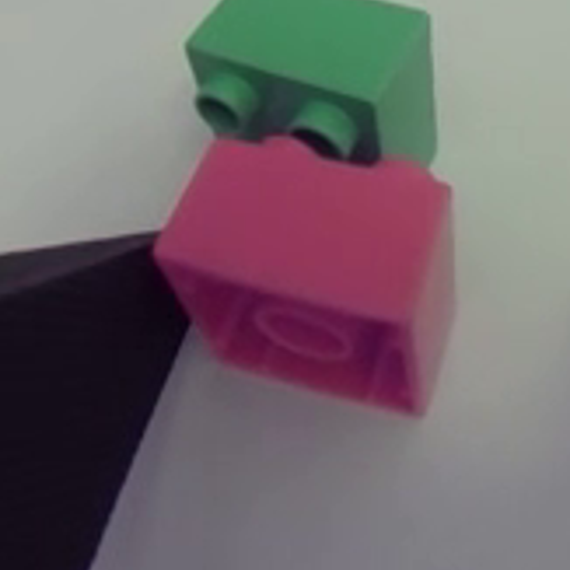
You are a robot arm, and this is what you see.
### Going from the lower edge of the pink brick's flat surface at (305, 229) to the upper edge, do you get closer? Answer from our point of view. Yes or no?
No

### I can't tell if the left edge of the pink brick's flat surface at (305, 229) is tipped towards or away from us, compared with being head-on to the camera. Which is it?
Away from us

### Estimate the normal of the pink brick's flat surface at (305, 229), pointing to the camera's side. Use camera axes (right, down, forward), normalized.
[-0.20, -0.45, -0.87]

